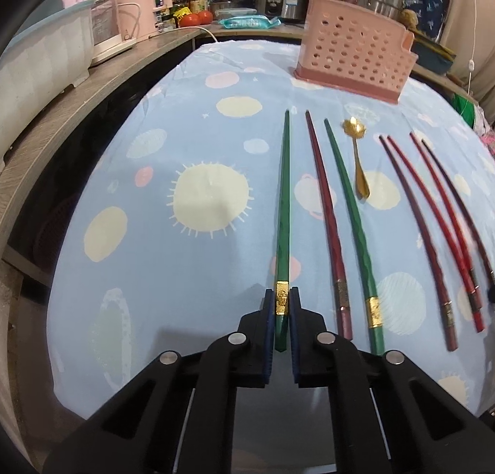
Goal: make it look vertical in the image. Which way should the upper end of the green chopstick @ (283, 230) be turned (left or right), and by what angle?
Turn it 1° left
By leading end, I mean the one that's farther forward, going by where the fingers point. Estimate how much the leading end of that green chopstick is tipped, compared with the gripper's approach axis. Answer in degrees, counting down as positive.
-44
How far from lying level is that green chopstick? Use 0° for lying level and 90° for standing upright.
2°
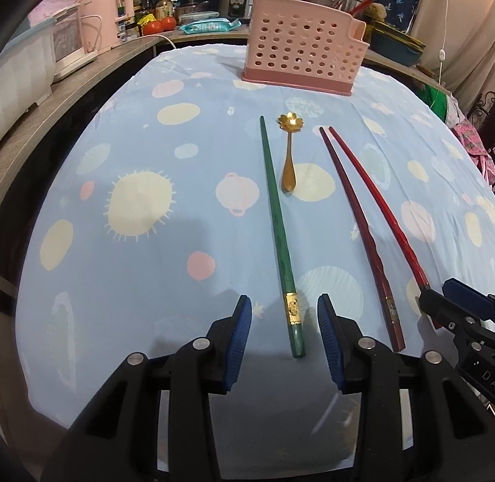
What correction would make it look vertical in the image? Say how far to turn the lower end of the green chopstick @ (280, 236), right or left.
Turn it 9° left
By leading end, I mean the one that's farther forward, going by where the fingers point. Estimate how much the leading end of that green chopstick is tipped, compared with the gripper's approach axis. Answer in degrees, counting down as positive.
-46
